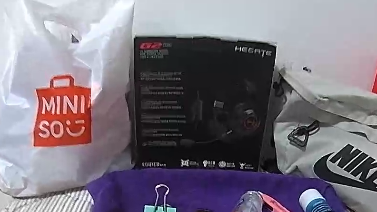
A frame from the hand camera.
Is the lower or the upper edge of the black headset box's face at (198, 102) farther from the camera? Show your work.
Normal (right, down, forward): [0.03, 0.23, -0.97]
Result: Lower.
